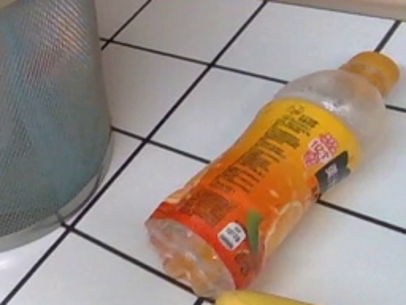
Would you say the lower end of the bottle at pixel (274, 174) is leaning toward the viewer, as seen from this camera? Yes
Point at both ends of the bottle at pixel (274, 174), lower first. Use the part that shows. (179, 282) and (381, 54)
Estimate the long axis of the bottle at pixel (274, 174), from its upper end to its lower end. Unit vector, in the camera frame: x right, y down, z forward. [-0.55, 0.63, -0.55]
